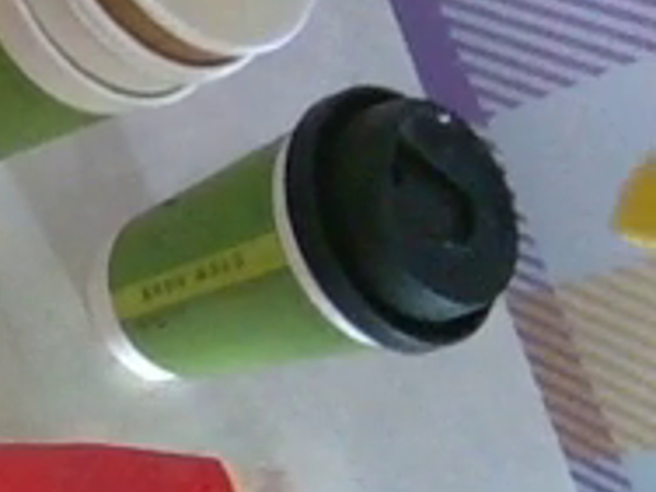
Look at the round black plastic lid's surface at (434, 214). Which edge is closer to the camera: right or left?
left

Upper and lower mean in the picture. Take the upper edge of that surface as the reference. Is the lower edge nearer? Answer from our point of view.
yes

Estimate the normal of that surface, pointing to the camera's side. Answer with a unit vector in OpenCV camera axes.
[0.76, -0.26, -0.60]

